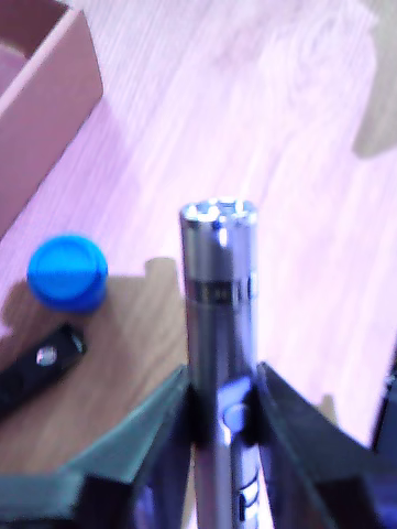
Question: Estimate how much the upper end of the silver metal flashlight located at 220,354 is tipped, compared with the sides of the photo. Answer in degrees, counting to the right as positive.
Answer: -2

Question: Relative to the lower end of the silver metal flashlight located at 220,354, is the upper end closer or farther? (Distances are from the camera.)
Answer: Closer

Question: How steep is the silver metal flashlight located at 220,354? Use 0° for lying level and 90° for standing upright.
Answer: 40°

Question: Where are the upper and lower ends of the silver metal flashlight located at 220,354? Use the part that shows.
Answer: 214,199 and 226,528

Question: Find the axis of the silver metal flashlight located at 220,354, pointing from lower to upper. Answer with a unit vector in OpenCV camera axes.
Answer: [-0.05, -0.93, -0.36]

